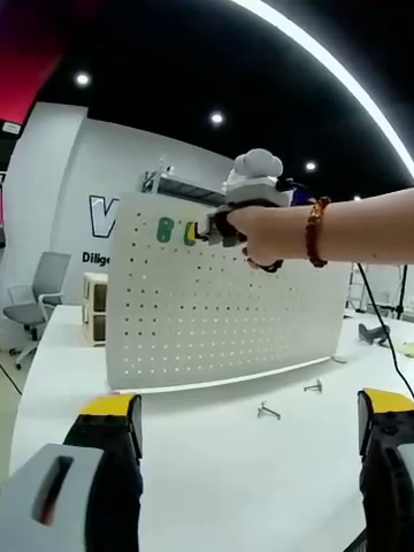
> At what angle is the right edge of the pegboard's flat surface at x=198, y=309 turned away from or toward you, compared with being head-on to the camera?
26° away.
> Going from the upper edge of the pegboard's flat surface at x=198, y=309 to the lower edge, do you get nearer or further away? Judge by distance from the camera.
Further away.
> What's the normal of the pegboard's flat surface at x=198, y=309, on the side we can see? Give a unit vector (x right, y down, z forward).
[0.45, 0.11, -0.89]
